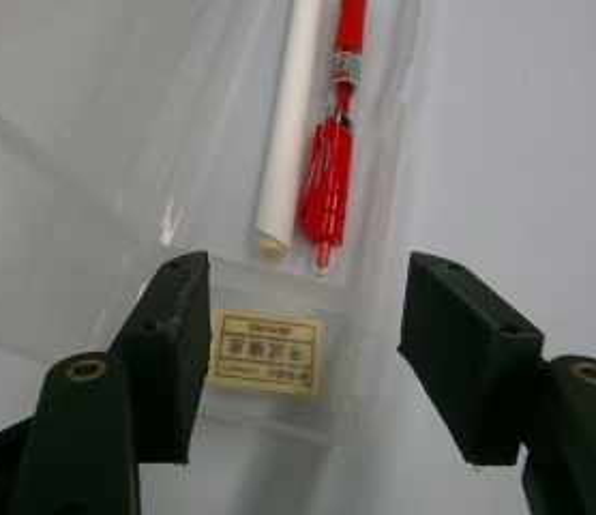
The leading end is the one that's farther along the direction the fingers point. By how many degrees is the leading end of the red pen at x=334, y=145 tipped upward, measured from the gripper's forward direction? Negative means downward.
50
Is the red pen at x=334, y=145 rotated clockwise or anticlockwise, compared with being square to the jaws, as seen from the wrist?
clockwise
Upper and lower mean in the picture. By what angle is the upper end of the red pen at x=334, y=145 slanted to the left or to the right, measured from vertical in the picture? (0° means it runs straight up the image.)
9 degrees to the right
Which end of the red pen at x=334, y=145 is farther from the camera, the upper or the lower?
the upper end
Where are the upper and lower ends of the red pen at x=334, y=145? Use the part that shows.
x=356, y=0 and x=314, y=272
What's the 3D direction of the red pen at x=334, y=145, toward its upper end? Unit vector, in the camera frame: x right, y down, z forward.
x=0.16, y=-0.91, z=0.38
